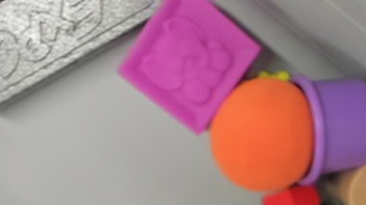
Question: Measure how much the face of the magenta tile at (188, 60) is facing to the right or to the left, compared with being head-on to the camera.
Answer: 3° right

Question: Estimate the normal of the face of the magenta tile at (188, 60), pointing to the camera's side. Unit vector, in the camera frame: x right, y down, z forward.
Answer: (0.04, -0.07, -1.00)

